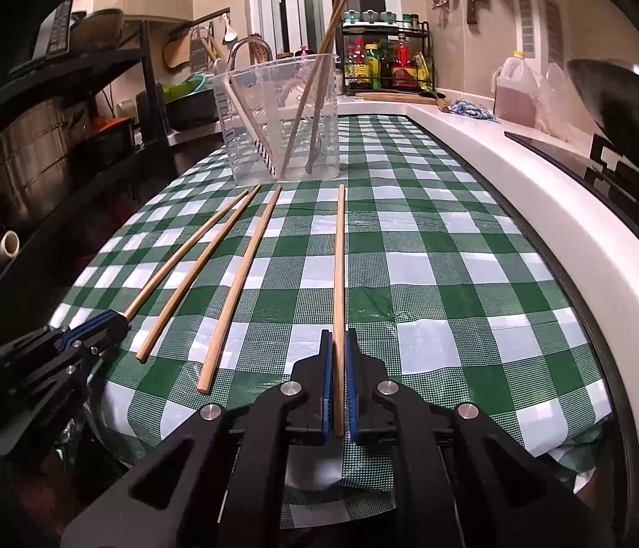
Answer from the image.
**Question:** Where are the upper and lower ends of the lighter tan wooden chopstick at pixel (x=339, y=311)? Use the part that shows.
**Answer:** (x=340, y=184) and (x=338, y=436)

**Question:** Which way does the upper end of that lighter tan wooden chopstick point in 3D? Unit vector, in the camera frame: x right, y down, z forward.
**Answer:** x=0.06, y=-0.67, z=0.74

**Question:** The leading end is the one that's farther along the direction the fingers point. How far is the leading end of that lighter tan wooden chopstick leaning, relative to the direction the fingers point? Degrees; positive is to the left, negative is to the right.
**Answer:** -1

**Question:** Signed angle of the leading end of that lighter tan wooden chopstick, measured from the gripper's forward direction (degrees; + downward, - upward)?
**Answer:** -28

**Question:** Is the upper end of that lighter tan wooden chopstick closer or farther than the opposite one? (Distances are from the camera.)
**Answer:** Farther.

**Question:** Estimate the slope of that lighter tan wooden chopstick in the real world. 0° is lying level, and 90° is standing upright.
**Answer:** 0 deg.

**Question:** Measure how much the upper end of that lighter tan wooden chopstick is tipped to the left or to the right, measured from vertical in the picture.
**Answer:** 0 deg.

